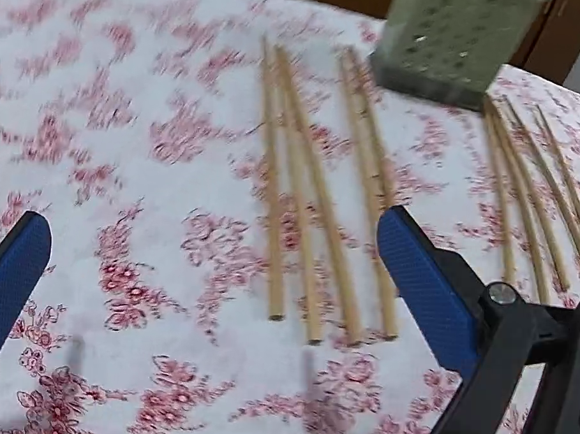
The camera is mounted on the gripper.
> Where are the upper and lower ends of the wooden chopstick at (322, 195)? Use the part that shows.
(277, 46) and (358, 344)
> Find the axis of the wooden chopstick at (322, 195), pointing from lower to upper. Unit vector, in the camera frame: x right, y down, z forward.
x=-0.17, y=-0.84, z=0.52
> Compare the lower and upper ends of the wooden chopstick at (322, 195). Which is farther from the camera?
Upper
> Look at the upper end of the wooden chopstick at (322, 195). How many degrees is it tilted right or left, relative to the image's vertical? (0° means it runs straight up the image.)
Left by 15°
